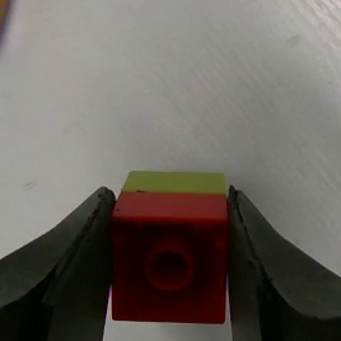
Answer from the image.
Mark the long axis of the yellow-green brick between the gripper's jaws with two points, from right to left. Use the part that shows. (x=227, y=185) and (x=123, y=180)
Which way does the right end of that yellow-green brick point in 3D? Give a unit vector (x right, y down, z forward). [1.00, 0.05, -0.04]
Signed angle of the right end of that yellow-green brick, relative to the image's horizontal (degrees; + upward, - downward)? -3
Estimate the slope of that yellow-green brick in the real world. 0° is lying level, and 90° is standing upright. 16°
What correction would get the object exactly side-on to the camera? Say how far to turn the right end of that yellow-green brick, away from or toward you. Turn it away from me by 1°
